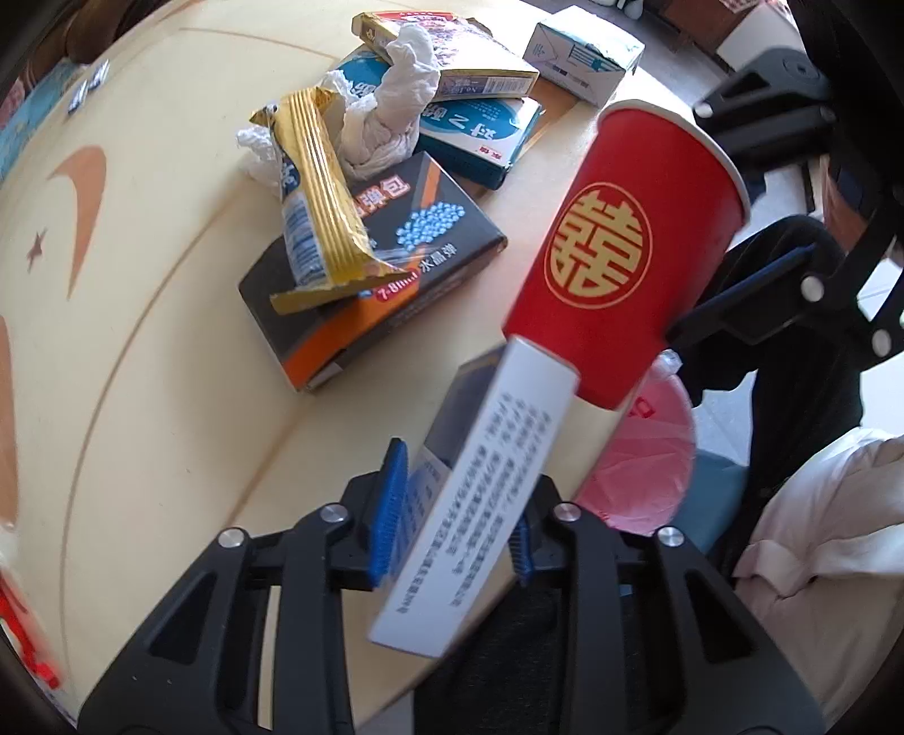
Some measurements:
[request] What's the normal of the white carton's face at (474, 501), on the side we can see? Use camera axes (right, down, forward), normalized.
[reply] (0.17, -0.13, -0.98)
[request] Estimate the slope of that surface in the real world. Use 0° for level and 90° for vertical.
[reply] 2 deg.
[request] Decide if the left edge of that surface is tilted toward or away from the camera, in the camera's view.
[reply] Toward.
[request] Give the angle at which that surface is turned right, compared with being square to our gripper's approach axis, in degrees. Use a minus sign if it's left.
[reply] 10
